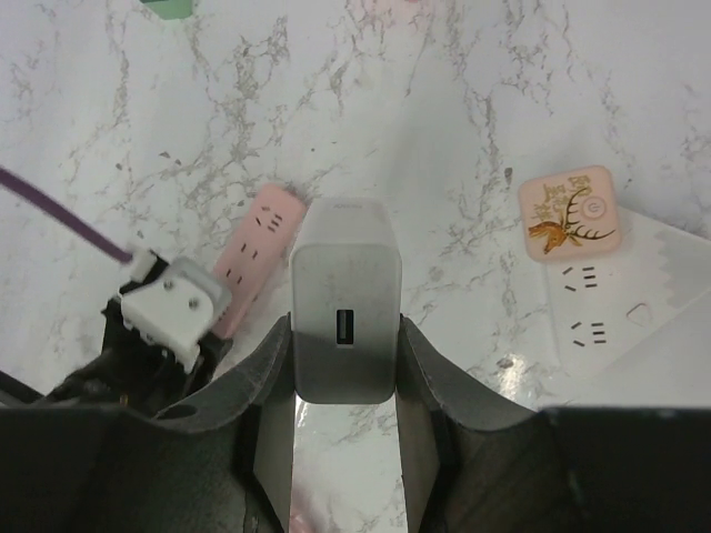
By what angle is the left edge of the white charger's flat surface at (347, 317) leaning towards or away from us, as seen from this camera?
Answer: 0°
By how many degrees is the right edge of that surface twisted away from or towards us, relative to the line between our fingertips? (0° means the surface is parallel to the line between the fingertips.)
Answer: 1° away
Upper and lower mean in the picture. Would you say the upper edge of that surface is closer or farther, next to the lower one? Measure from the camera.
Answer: closer
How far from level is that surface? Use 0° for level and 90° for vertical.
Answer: 31°
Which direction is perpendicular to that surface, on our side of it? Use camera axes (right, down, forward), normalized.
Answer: x=0.02, y=0.39, z=-0.92
